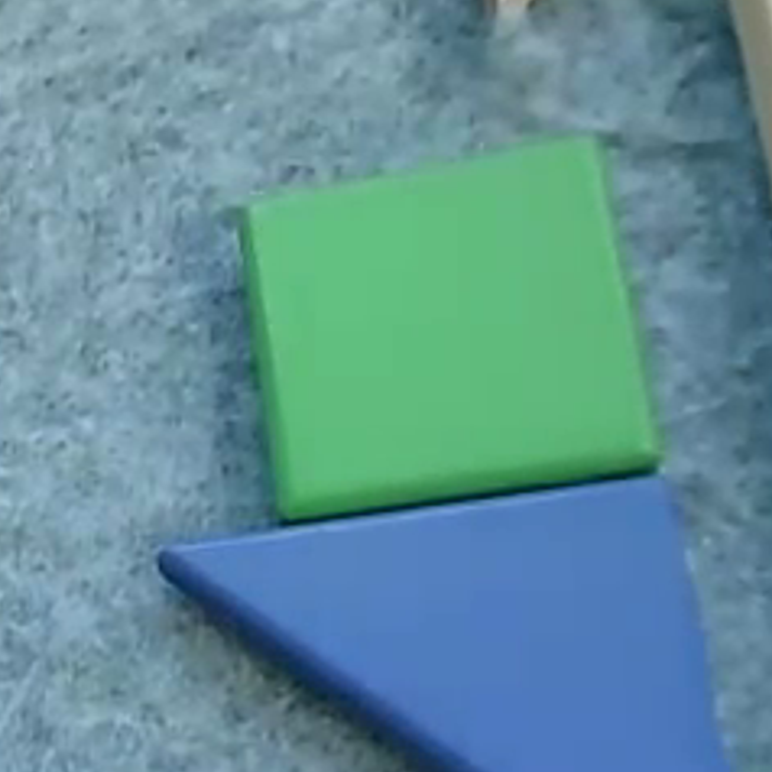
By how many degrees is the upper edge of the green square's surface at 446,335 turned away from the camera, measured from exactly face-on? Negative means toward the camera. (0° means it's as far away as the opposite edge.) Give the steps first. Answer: Normal (right, down, forward): [0.01, -0.41, -0.91]
Result: 26
